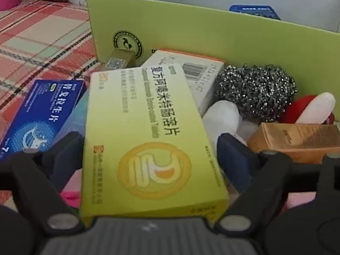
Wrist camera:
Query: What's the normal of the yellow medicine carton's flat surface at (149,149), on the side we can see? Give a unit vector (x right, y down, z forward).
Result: x=-0.03, y=-0.70, z=-0.71
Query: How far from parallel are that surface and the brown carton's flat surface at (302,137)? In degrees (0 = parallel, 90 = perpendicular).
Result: 18 degrees
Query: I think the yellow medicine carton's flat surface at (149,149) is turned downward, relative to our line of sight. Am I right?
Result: no
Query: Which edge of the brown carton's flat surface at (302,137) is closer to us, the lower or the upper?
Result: the lower edge
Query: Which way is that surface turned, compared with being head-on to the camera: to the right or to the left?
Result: to the right
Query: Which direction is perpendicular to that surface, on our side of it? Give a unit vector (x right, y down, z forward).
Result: x=0.24, y=-0.56, z=-0.79
